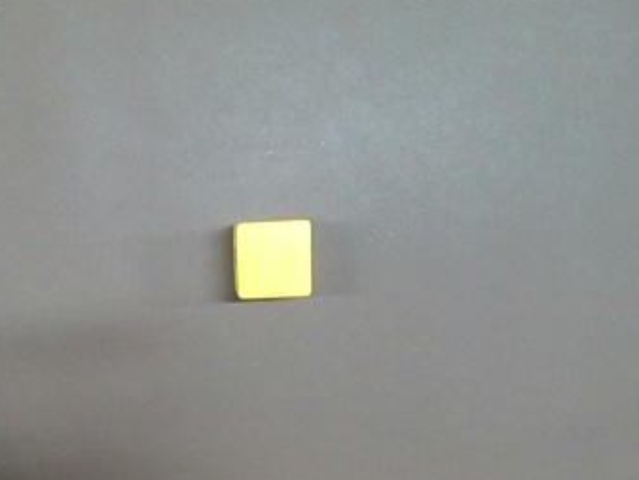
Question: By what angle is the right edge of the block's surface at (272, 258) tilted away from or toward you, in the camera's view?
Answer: 0 degrees

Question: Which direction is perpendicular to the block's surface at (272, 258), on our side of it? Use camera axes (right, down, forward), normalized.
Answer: (0.05, -0.01, -1.00)

